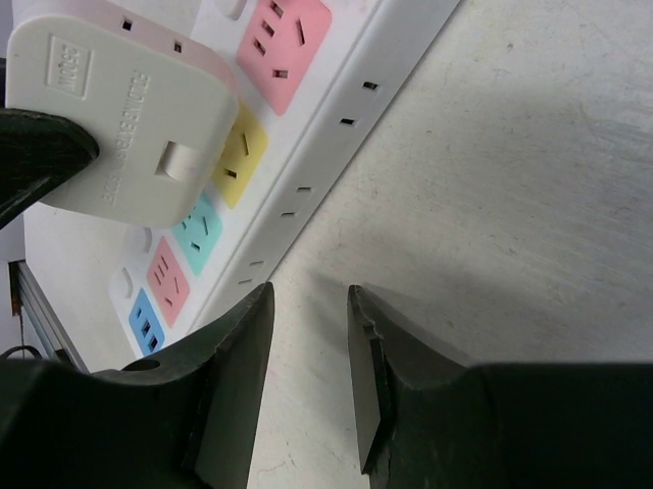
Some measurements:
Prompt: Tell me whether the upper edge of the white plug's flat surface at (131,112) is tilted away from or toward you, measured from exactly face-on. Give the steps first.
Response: Normal (right, down, forward): x=0.21, y=0.74, z=-0.64
Result: Toward.

